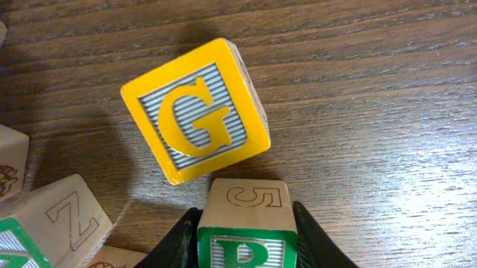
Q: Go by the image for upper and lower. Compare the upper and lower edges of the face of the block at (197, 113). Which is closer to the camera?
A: The upper edge
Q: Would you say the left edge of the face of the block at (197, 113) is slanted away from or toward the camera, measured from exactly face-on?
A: Away from the camera
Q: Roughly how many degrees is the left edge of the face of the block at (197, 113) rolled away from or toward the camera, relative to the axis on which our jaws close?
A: 5 degrees away from the camera
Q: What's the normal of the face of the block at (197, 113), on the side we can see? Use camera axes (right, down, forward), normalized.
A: [-0.08, 0.27, -0.96]
